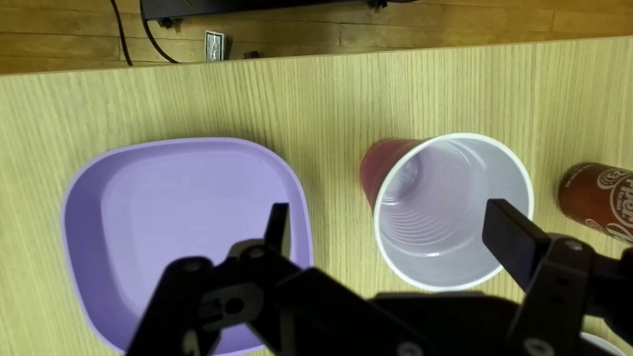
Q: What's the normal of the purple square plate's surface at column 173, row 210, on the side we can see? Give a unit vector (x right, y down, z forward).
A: (0.11, 0.23, -0.97)
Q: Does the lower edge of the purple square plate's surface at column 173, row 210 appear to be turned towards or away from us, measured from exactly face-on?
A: away
